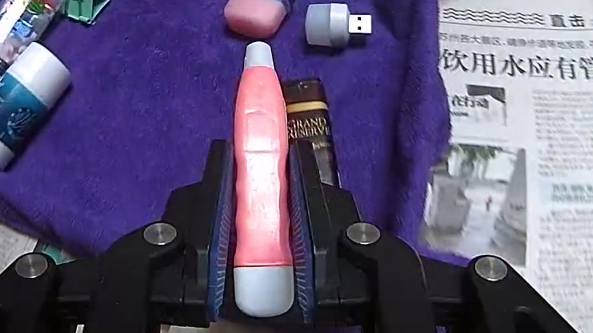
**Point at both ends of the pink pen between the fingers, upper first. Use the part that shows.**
x=258, y=41 and x=263, y=316

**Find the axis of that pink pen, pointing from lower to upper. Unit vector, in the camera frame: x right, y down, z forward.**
(-0.05, -0.95, 0.29)

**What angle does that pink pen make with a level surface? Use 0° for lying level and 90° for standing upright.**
7°

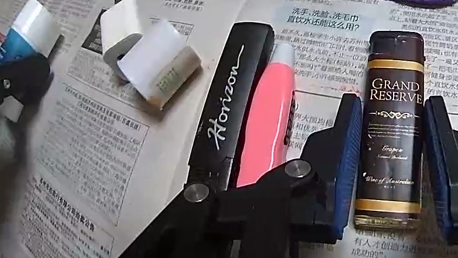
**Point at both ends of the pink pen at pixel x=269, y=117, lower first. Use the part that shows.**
x=252, y=191 and x=290, y=44

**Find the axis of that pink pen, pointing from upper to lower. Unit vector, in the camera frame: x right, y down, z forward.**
(-0.30, 0.92, -0.26)

